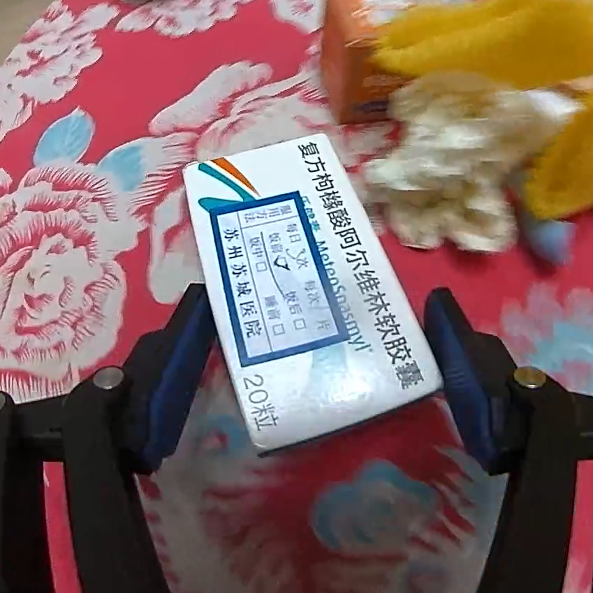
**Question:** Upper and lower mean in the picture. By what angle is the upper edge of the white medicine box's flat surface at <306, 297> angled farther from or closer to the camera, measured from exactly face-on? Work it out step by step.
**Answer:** Normal (right, down, forward): x=-0.02, y=-0.35, z=-0.94
Result: Farther by 20°

